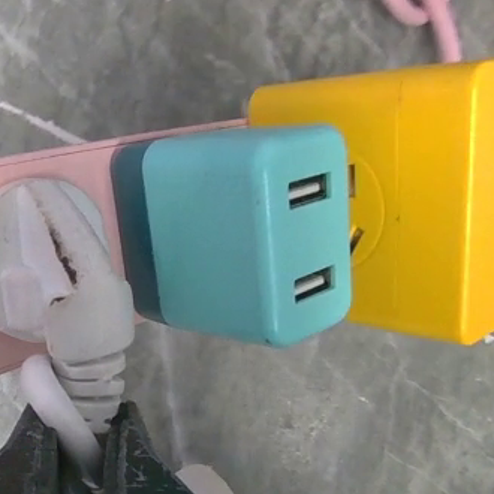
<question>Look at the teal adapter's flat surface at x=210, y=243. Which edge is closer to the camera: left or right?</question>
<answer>right</answer>
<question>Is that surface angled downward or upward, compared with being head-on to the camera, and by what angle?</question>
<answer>14° down</answer>
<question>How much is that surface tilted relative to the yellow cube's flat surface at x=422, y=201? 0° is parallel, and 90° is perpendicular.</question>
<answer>3°</answer>
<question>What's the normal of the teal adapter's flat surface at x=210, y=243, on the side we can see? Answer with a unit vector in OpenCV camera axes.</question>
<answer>[-0.58, 0.19, -0.79]</answer>
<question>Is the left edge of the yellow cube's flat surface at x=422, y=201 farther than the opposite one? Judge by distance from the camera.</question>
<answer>yes</answer>
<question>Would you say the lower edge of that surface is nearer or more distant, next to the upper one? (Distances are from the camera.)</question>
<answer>more distant</answer>
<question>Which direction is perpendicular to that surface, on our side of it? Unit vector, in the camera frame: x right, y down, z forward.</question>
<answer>[-0.62, 0.20, -0.76]</answer>
